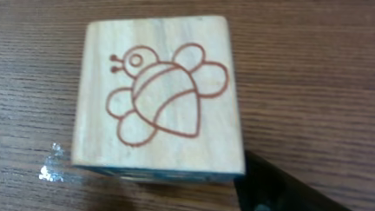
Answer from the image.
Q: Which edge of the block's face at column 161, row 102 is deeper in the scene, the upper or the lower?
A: the upper edge
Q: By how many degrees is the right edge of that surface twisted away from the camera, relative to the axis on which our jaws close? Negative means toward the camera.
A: -11
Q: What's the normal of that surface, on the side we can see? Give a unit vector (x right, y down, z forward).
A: x=0.04, y=-0.24, z=-0.97
